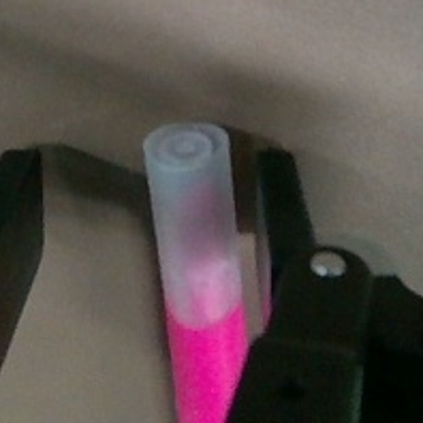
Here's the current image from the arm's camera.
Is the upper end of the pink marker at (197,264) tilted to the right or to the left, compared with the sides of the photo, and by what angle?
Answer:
7° left
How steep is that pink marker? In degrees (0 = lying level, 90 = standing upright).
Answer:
1°
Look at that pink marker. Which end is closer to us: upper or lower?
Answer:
upper
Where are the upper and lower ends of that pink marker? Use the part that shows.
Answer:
(179,123) and (218,422)
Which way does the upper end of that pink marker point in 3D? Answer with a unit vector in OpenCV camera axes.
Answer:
(-0.10, -0.78, -0.62)
